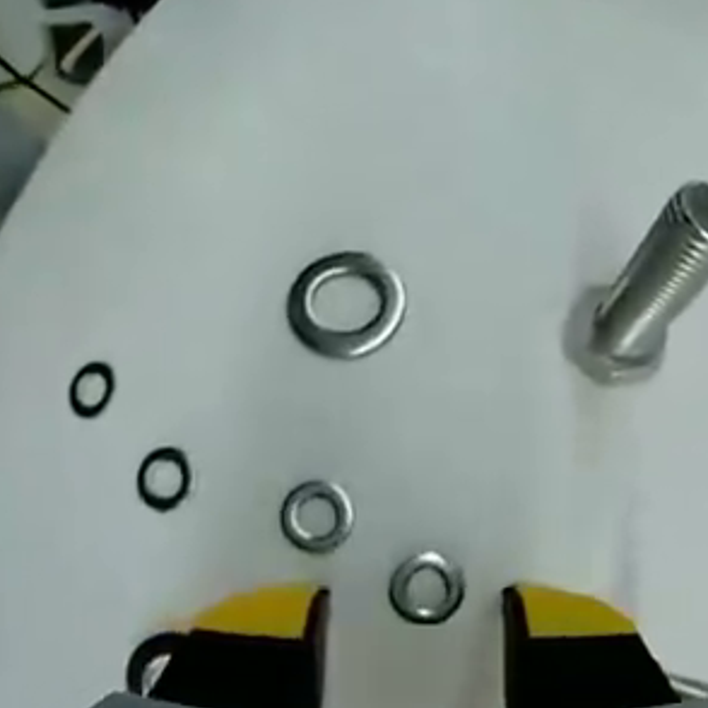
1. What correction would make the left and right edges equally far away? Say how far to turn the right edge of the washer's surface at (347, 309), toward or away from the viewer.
turn it away from the viewer by 5 deg
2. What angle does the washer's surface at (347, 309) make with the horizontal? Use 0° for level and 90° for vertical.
1 deg
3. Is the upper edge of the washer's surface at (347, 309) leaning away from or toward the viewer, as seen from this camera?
away from the viewer
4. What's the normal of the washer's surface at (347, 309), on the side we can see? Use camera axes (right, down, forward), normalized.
[-0.06, -0.41, -0.91]
